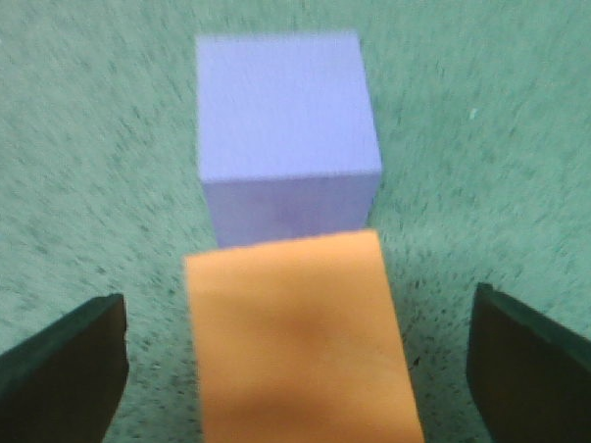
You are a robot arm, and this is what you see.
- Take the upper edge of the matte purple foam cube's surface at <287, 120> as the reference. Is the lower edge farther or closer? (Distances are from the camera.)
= Closer.
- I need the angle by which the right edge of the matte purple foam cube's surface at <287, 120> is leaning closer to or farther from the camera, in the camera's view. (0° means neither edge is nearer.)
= 0°.
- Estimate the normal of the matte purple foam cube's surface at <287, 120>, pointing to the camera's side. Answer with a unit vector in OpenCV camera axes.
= [0.01, -0.42, -0.91]
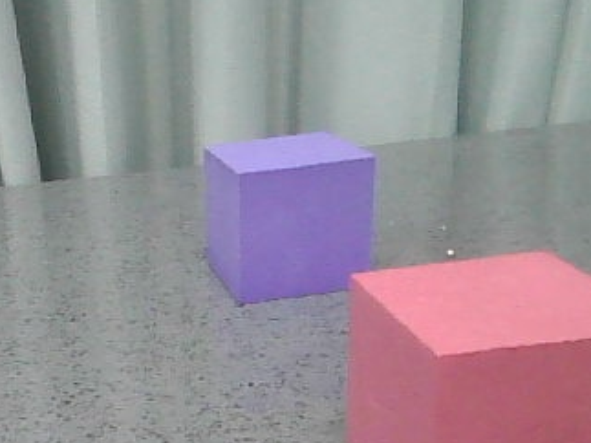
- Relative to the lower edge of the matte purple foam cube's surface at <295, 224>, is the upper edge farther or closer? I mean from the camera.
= Closer.
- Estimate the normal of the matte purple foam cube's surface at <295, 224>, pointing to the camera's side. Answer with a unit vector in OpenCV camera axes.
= [0.31, 0.29, -0.90]
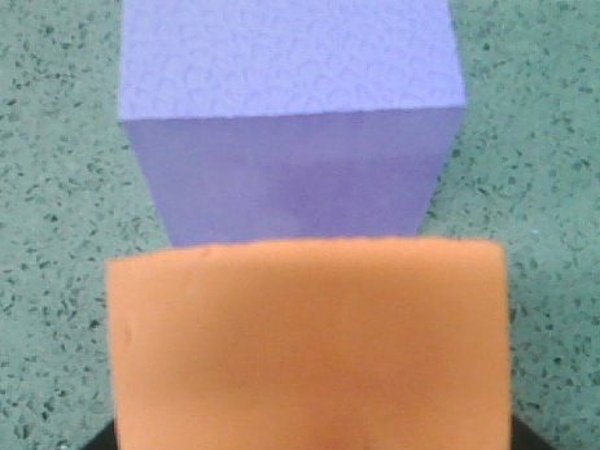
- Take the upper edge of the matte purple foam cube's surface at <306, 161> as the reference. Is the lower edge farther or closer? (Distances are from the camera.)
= Farther.
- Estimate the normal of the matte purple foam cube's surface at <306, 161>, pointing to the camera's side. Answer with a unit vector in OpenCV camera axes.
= [0.05, 0.89, -0.46]
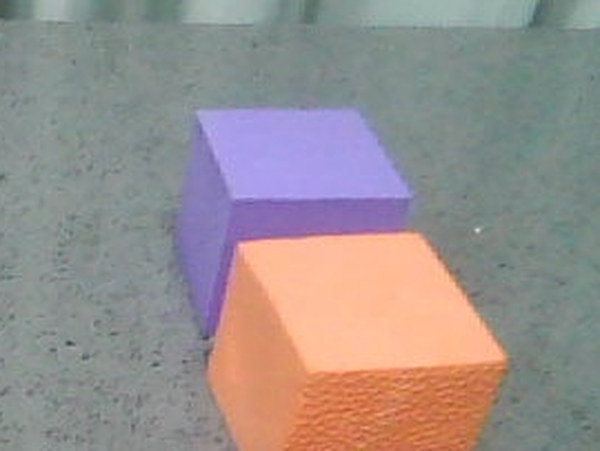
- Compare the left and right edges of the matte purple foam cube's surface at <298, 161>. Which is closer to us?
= Left.
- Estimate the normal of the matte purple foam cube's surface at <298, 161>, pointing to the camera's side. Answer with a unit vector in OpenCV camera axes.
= [0.19, -0.82, -0.54]
